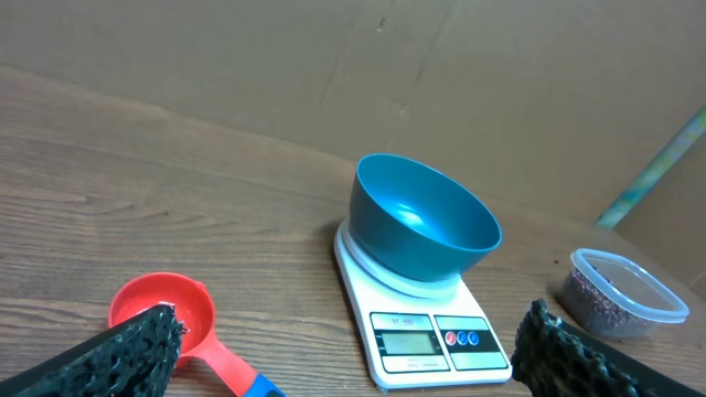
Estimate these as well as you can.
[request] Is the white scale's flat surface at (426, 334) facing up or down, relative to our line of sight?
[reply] up
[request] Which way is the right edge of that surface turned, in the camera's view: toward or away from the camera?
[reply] away
